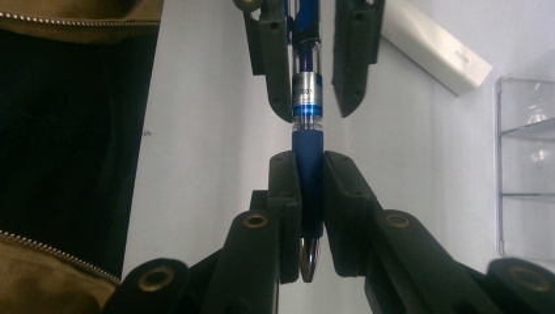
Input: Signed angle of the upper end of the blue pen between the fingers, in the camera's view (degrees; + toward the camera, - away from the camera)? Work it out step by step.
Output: Ends: upper (304, 0); lower (314, 282)
Axis, lower to upper (right, down, forward): x=-0.03, y=-1.00, z=0.02
Result: -5
